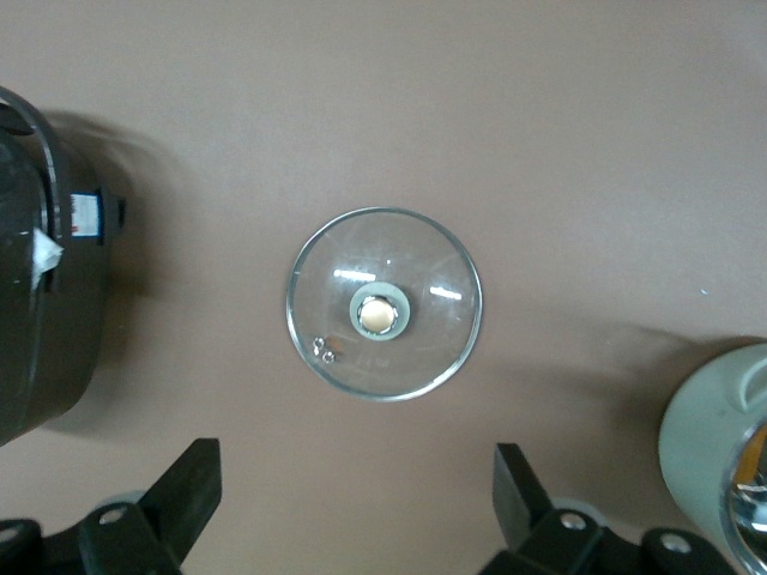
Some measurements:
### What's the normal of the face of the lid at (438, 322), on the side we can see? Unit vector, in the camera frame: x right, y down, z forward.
[-0.08, 0.11, -0.99]

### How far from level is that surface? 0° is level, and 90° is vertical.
0°

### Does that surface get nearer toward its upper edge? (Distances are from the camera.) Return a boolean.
true

